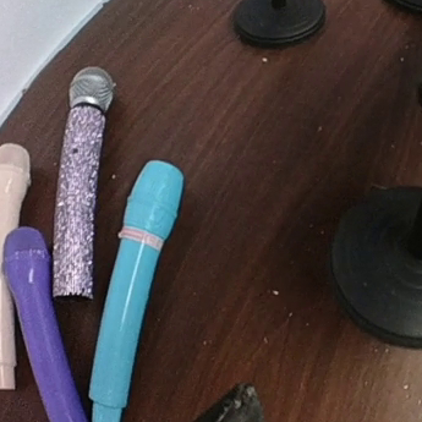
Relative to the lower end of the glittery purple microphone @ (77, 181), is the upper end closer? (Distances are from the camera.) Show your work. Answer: Ends: upper (98, 67); lower (71, 297)
Axis, lower to upper (right, down, forward): x=-0.05, y=-0.92, z=0.40
Result: Nope
